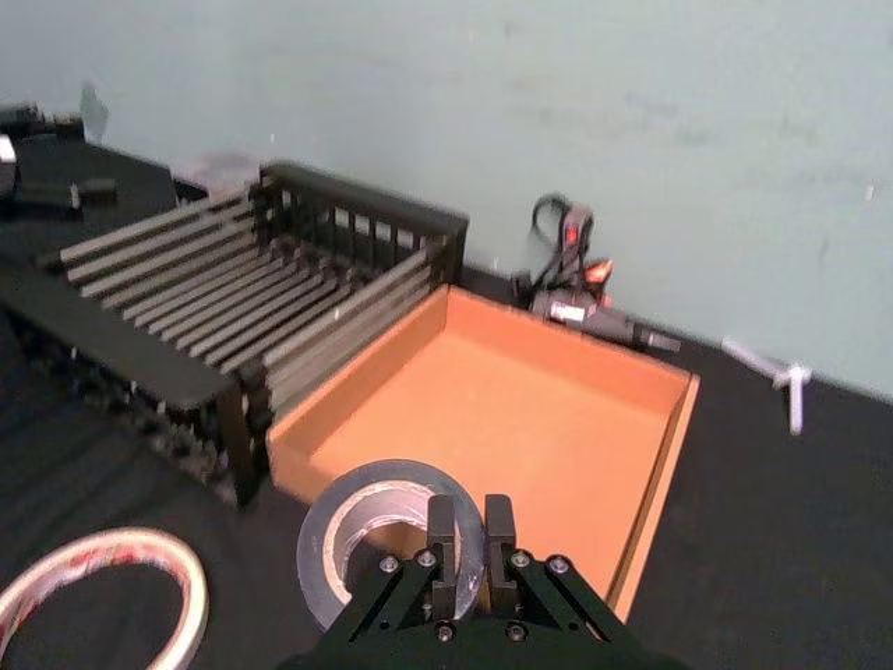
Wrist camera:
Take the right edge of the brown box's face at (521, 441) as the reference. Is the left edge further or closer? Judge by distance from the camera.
Closer
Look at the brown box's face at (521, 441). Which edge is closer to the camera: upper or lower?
Lower
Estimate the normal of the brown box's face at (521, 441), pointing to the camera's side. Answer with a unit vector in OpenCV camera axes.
(0.07, -0.81, -0.58)
